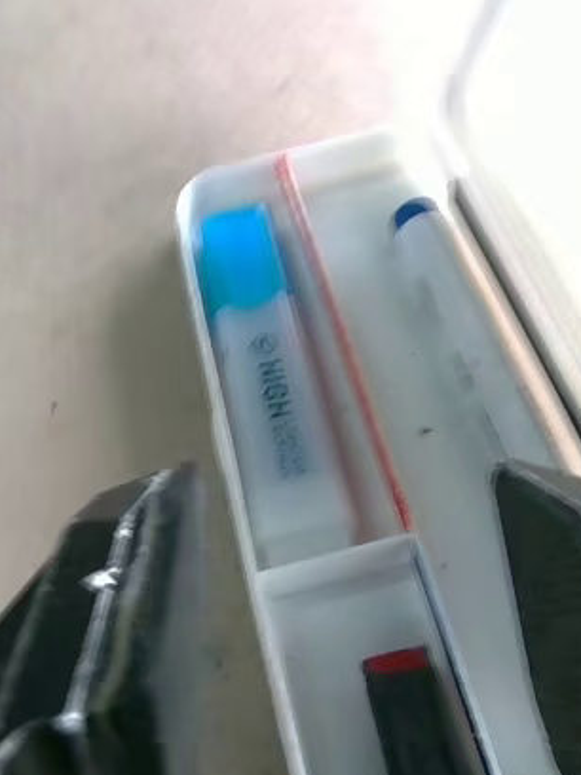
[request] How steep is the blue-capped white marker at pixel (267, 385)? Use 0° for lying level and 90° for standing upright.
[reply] 8 deg
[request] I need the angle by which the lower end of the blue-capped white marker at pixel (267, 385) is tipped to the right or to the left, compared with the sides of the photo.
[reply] to the right by 14 deg
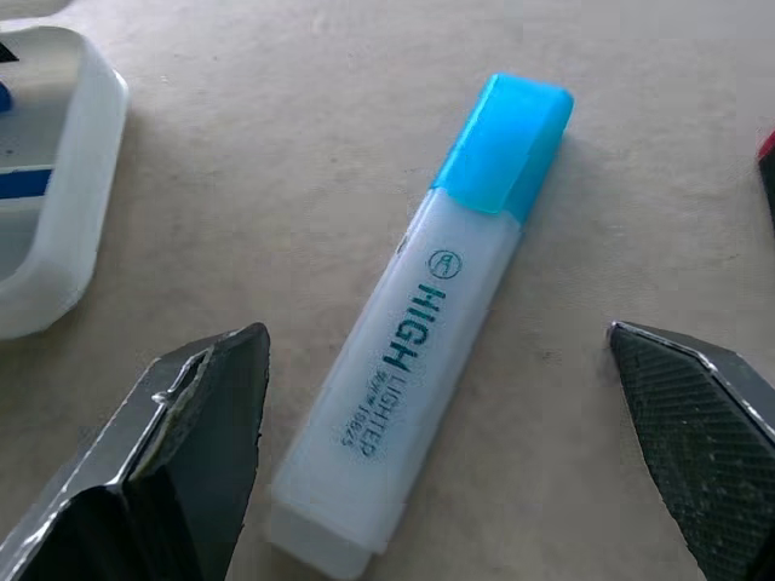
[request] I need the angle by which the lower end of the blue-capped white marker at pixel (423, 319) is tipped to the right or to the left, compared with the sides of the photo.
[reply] to the left by 26 deg
